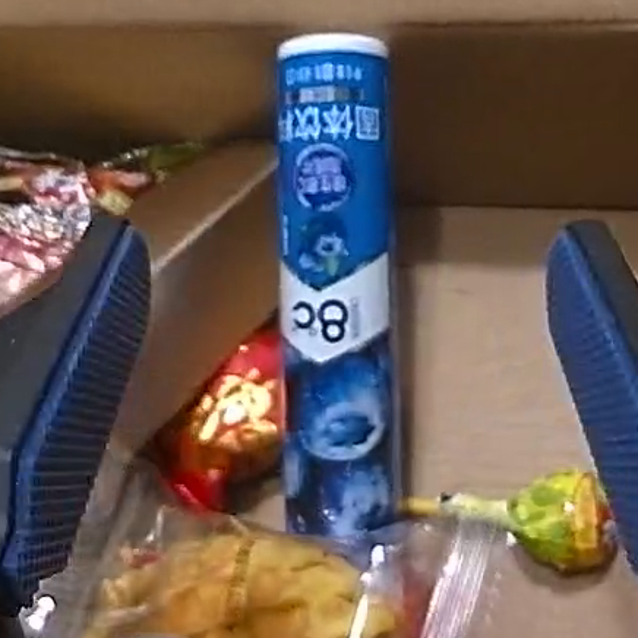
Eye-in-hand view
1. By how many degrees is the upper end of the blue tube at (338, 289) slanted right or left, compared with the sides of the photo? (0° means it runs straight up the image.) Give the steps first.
Ends: upper (328, 33); lower (348, 542)
Result: left by 2°
